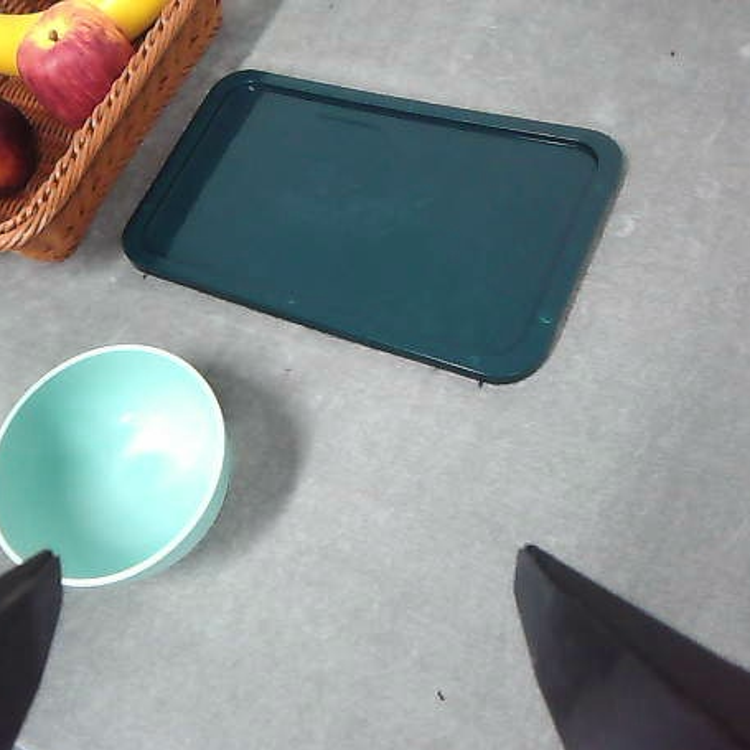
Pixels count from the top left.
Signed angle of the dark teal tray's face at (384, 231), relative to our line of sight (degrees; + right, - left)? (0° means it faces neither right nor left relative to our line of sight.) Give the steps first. Normal (right, down, forward): x=-0.13, y=-0.44, z=-0.89
Result: -9
